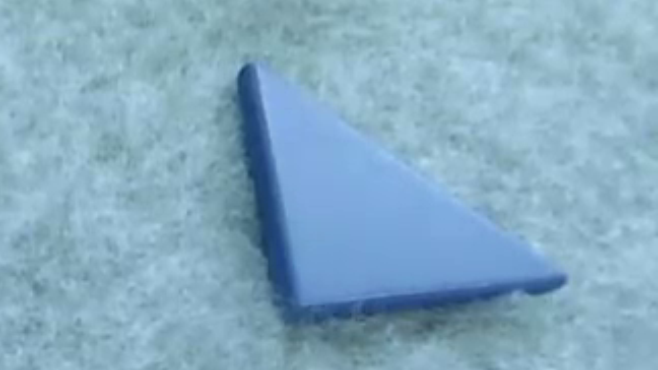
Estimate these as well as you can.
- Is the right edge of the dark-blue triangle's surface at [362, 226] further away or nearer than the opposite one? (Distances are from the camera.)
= Further away.
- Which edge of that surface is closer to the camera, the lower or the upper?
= Lower.
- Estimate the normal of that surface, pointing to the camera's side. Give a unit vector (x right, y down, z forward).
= [0.31, -0.40, -0.86]
